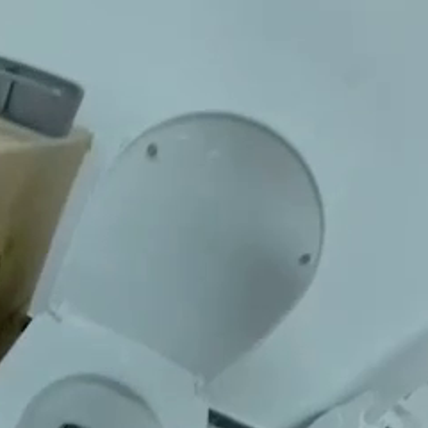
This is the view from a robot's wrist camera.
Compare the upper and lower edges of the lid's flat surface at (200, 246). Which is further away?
Lower
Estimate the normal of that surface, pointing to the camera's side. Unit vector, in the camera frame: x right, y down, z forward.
[0.13, 0.15, -0.98]
